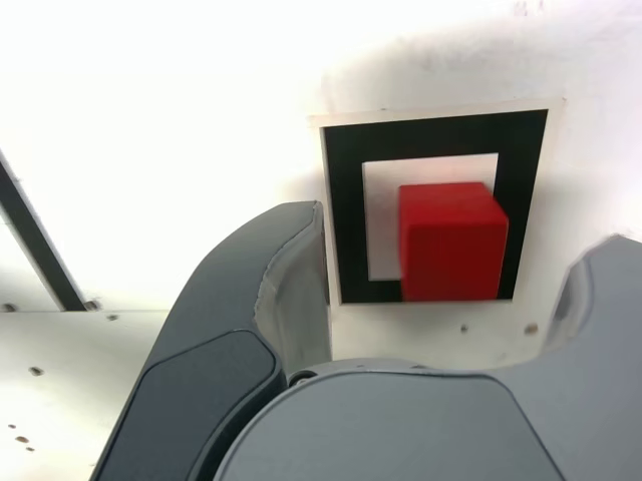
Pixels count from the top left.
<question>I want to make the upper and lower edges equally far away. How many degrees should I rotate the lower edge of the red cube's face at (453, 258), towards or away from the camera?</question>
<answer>turn it 34° towards the camera</answer>
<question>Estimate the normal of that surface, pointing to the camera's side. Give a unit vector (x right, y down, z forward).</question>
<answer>(-0.10, 0.51, -0.85)</answer>
